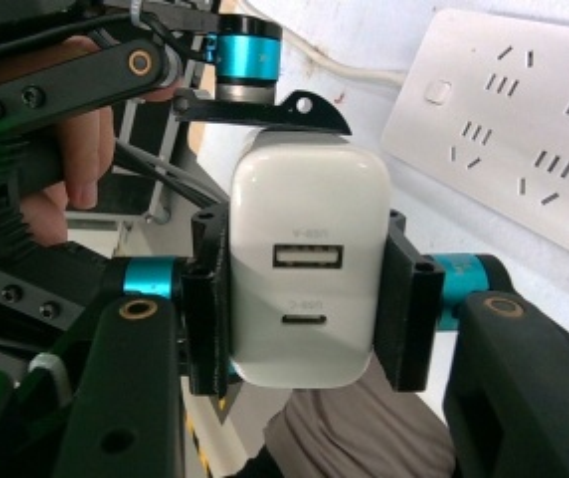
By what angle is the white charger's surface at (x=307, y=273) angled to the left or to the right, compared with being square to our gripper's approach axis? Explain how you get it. Normal (right, down, forward): x=0.07, y=0.28, z=-0.96
Fingers: x=-0.08, y=-0.31, z=0.95
Result: 0°
